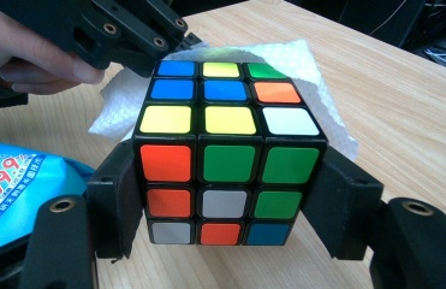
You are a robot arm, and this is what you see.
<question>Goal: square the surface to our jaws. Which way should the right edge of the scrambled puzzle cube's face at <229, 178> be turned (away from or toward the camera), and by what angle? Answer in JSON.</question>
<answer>{"turn": "away", "degrees": 1}</answer>
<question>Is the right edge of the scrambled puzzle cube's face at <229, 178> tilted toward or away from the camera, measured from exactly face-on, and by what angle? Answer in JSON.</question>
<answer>{"direction": "away", "degrees": 7}</answer>
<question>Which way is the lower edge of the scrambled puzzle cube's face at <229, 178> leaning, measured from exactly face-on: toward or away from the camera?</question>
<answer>away</answer>
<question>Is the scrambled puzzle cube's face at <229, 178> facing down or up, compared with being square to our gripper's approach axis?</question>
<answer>down</answer>
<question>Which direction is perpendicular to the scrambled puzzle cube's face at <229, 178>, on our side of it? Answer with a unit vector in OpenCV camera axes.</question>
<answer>[0.08, 0.58, -0.81]</answer>
